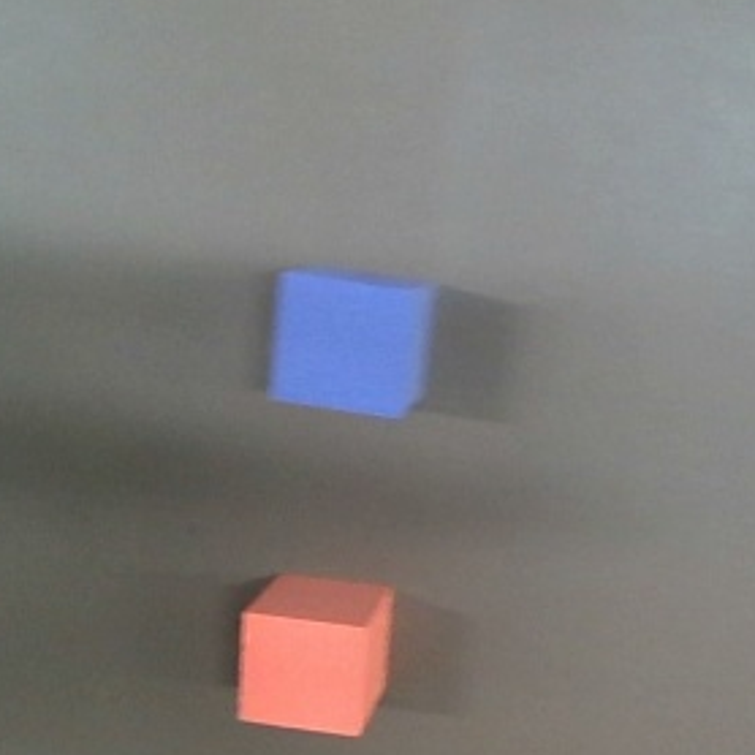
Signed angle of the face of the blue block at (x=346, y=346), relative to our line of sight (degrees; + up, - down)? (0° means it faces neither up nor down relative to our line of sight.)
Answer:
-9
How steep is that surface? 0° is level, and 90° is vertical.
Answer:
1 degree
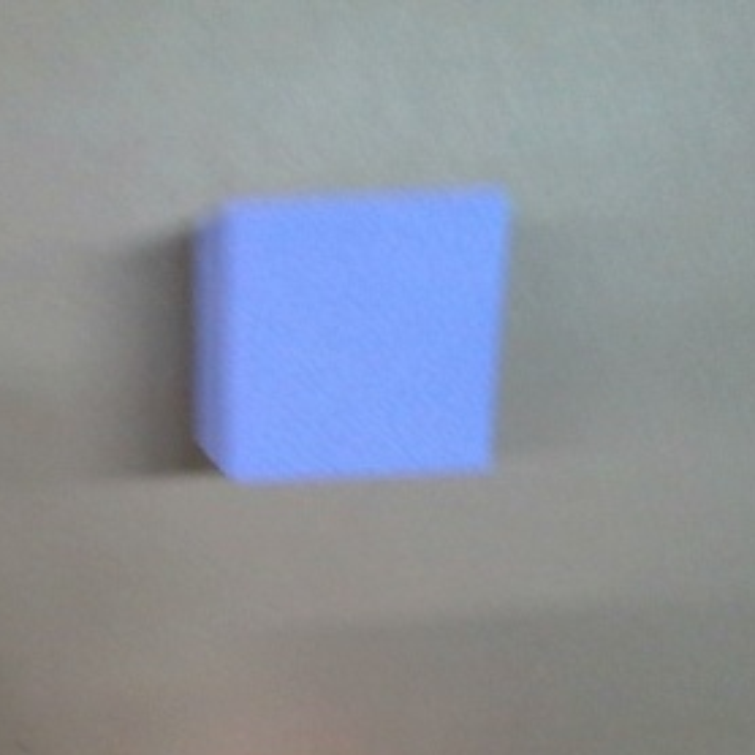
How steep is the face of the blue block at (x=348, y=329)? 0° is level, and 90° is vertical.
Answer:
1 degree
